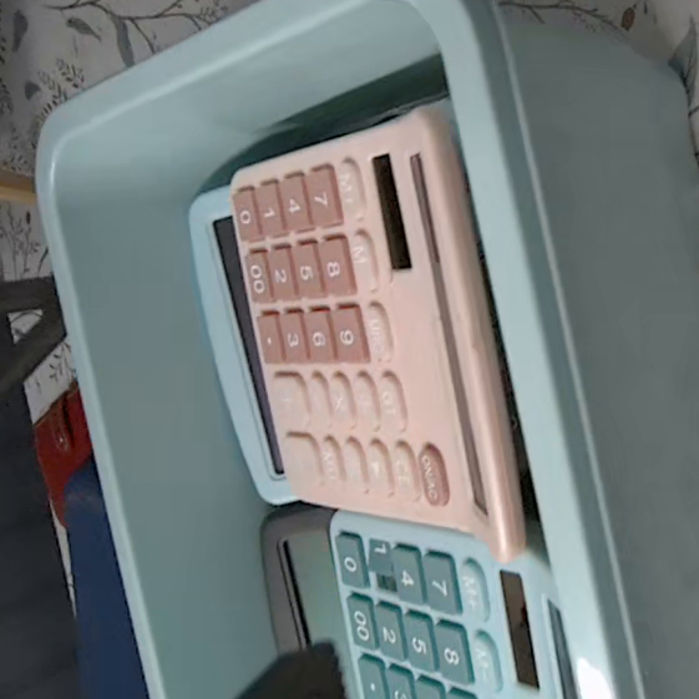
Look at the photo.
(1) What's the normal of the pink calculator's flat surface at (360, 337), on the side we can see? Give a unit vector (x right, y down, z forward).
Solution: [-0.83, 0.26, -0.50]
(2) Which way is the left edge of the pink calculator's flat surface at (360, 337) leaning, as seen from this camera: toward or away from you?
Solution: away
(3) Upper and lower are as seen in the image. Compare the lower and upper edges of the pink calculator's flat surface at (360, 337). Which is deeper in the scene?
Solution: lower
